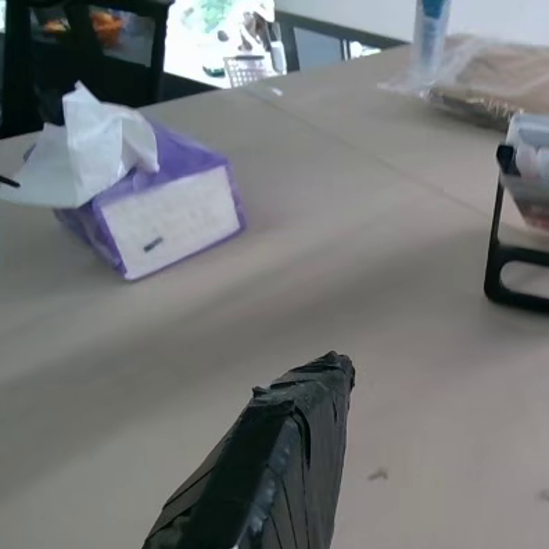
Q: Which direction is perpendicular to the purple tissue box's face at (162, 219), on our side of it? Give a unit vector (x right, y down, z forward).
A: [0.50, 0.29, -0.82]
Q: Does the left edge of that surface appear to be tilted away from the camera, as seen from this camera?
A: no
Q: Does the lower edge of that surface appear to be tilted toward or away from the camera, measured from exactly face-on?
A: away from the camera
